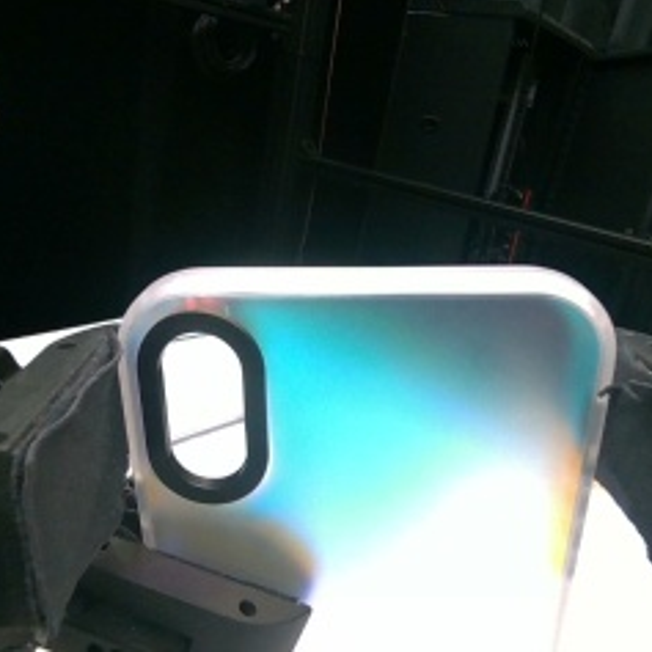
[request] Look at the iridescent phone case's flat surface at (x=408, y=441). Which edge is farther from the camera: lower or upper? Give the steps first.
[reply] Normal (right, down, forward): x=0.00, y=0.30, z=-0.95
Result: Lower.
